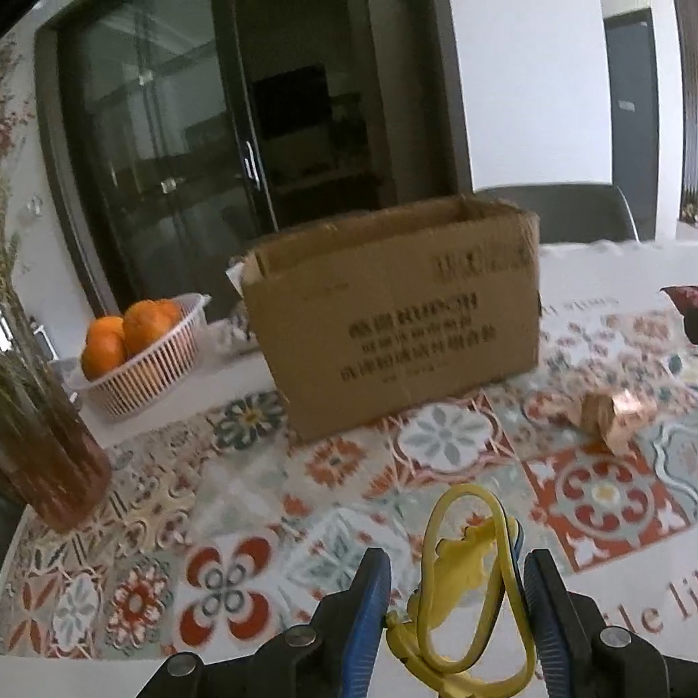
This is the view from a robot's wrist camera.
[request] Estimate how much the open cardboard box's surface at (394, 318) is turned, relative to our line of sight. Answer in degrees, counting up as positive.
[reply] -22
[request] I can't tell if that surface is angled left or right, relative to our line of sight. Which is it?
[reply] right
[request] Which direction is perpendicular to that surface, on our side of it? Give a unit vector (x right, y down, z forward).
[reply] [0.15, 0.43, -0.89]
